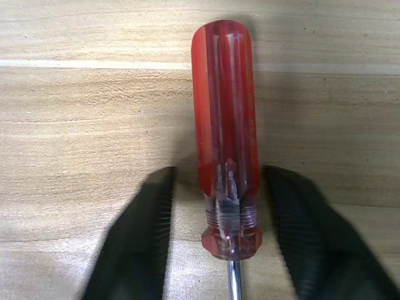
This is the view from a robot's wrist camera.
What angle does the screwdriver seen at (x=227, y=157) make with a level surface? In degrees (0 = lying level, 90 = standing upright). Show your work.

Ends: upper (x=222, y=19); lower (x=232, y=299)
Axis, lower to upper (right, down, forward): (-0.04, -1.00, -0.05)
Up: (-0.06, 0.02, -1.00)
Result: 2 degrees

